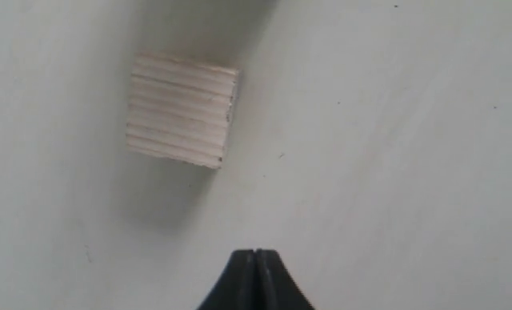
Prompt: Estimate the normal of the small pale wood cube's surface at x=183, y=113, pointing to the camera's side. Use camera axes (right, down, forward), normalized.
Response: (-0.04, 0.24, -0.97)

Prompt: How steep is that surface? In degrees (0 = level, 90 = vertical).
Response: 1 degree

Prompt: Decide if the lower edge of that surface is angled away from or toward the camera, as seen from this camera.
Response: Away

